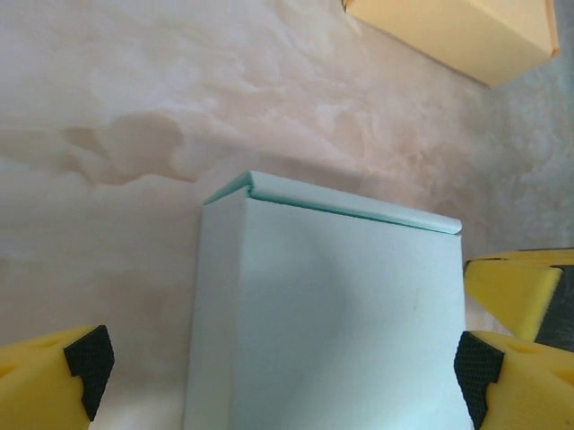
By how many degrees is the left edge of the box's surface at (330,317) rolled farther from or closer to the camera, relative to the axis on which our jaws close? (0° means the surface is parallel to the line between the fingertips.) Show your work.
Normal (right, down, forward): (0.52, -0.16, -0.84)
Line between the fingertips: (1.00, 0.01, 0.01)
Result: 31 deg closer

